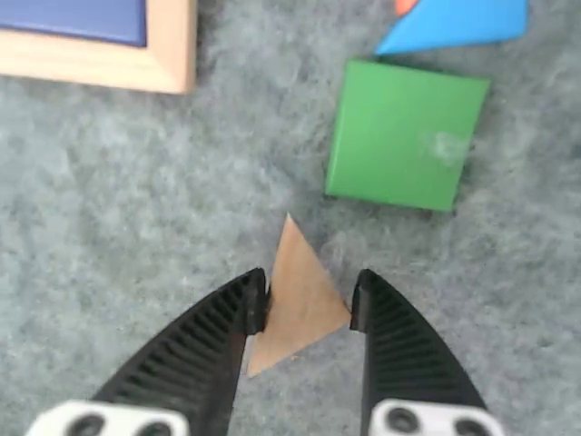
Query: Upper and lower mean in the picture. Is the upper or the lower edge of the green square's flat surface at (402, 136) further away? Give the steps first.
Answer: Normal (right, down, forward): (0.00, 0.39, -0.92)
Result: lower
